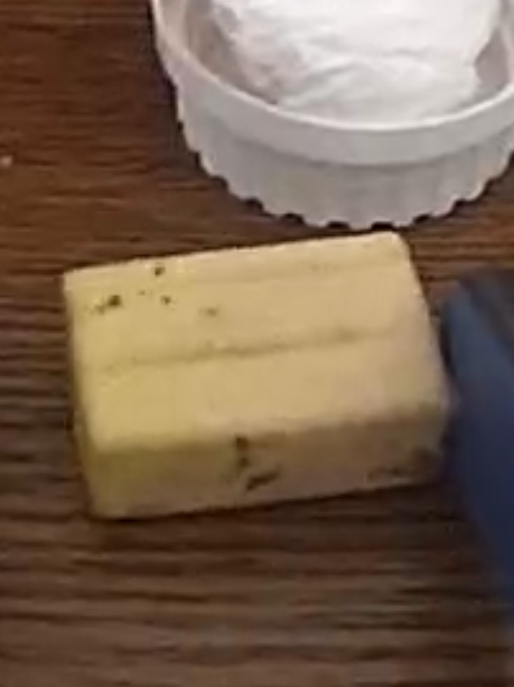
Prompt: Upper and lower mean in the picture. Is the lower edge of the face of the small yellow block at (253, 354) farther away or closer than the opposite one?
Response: closer

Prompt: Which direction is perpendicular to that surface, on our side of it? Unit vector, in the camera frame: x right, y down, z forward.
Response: (-0.03, -0.62, -0.79)

